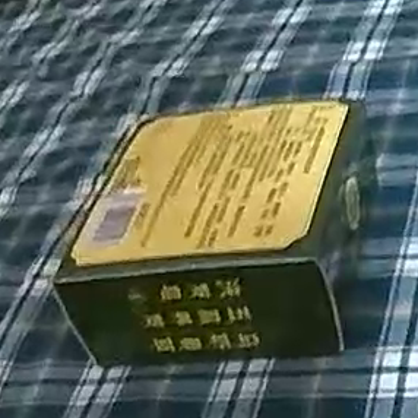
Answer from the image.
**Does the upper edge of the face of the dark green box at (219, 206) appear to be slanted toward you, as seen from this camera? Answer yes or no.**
No

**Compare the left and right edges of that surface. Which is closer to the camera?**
The right edge

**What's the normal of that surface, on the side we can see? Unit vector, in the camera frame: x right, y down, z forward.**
(-0.27, -0.77, -0.58)

